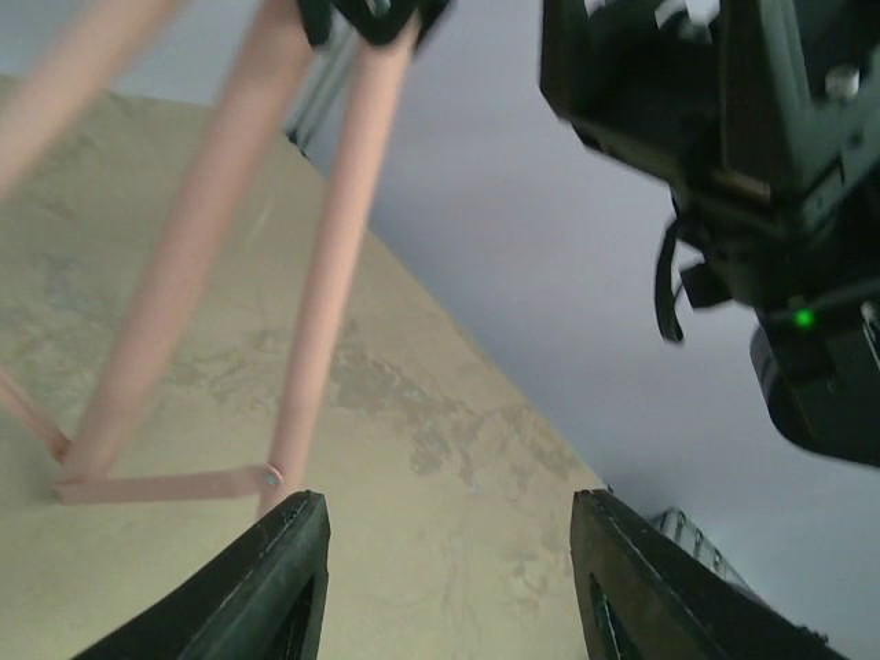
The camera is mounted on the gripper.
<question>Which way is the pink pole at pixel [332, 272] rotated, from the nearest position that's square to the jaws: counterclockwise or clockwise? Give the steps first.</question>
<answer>Ends: lower [276, 517]; upper [392, 14]
Axis, upper to lower (right, down, forward): (-0.29, 0.85, 0.43)
Fingers: (0.01, -0.43, 0.90)
Result: CW</answer>
